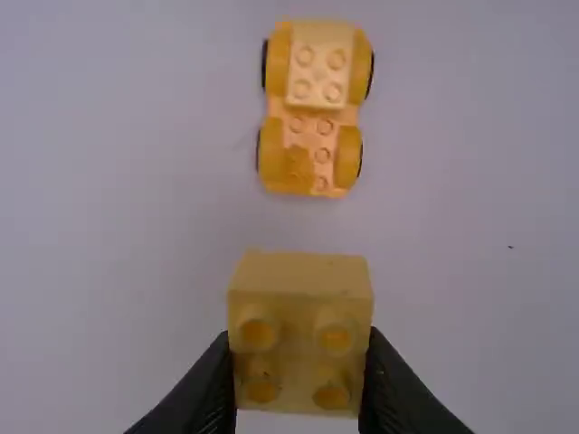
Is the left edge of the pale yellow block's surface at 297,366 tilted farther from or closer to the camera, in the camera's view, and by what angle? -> 5 degrees farther
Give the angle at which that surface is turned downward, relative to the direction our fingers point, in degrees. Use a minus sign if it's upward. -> -10
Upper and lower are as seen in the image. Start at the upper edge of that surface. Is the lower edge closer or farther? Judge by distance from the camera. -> farther
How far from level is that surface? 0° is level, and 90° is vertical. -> 9 degrees
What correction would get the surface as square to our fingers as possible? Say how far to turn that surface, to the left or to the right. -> turn it 4 degrees right
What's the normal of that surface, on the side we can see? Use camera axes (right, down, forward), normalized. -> [-0.09, 0.27, -0.96]
